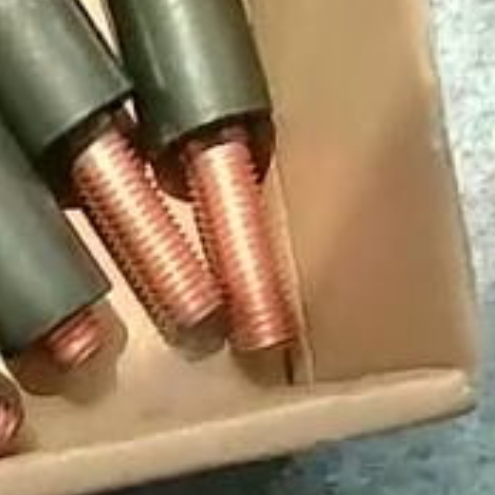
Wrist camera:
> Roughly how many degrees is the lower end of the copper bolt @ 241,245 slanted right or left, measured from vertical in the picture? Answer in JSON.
{"direction": "right", "degrees": 18}
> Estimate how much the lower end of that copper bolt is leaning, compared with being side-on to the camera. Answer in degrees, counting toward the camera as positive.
8
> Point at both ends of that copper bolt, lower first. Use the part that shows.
276,353 and 206,133
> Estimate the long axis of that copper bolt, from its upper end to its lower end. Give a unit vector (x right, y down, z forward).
x=0.33, y=0.94, z=-0.13
